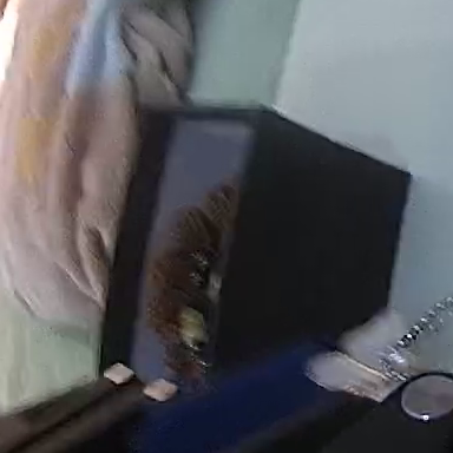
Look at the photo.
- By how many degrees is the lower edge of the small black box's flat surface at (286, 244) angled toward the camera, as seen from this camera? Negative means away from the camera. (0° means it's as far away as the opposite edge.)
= -8
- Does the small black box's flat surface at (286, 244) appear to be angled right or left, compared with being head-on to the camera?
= Right
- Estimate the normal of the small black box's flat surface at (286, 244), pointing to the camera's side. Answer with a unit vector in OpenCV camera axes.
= x=0.42, y=0.12, z=-0.90
